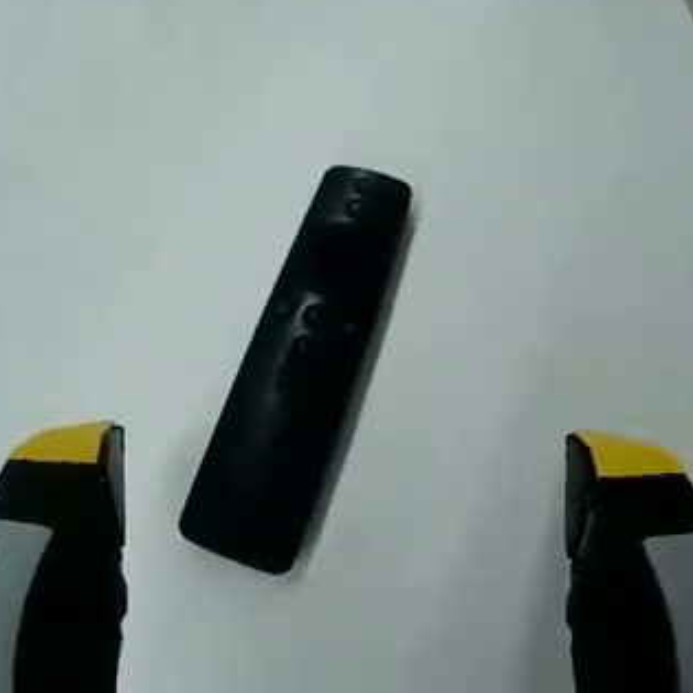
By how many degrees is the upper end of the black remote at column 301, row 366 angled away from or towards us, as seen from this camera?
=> away by 16 degrees
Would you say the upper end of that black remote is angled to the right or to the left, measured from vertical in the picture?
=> right
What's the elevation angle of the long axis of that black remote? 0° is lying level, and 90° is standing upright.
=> 0 degrees
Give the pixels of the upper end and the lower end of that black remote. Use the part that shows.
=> column 374, row 171 and column 228, row 558
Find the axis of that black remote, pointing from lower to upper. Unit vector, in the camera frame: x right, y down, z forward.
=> [0.30, -0.91, 0.30]
